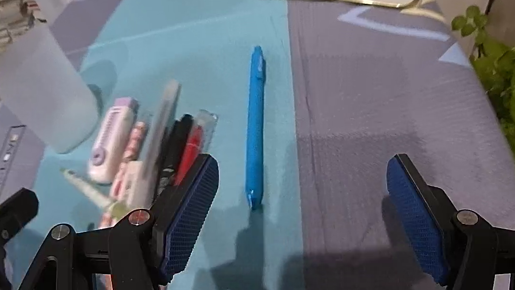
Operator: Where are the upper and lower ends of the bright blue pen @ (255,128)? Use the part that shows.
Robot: (259,46) and (254,210)
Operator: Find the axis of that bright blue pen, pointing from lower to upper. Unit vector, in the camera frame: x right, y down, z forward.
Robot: [0.02, -0.87, 0.50]
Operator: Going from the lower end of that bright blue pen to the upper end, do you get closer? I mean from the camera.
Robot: No
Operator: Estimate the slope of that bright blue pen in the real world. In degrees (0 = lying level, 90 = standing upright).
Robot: 0°
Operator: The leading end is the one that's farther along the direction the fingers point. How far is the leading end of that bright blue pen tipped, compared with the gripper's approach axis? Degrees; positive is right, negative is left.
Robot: -5
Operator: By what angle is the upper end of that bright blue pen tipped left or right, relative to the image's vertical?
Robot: Right by 2°
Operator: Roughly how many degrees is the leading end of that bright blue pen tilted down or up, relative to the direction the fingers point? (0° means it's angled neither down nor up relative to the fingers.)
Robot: Up by 33°
